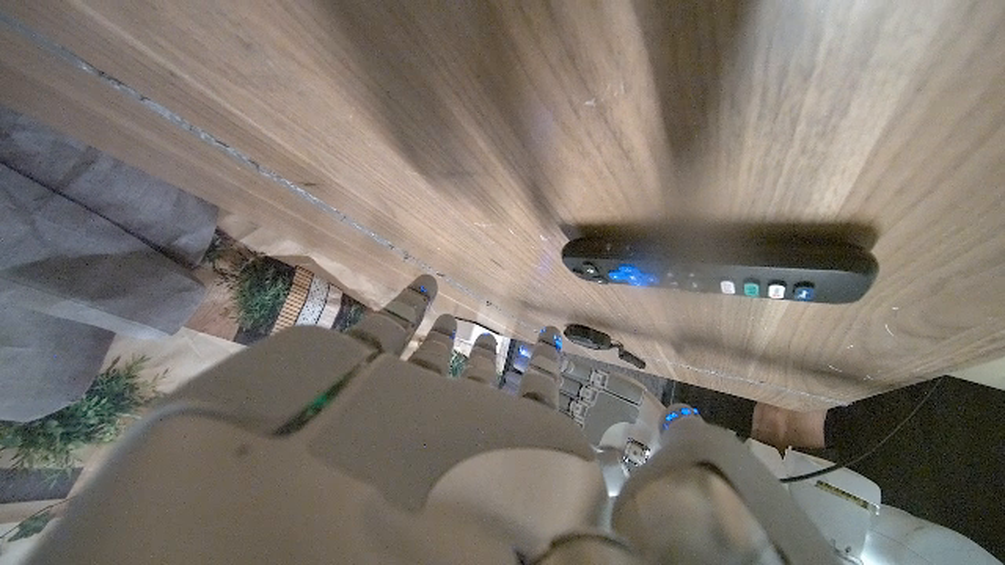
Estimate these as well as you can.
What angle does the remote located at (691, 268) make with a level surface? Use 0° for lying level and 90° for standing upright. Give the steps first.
Ends: left (562, 262); right (876, 277)
Axis, right to left (right, down, forward): [-0.78, -0.07, 0.62]
Up: [-0.28, 0.93, -0.23]
Result: 1°
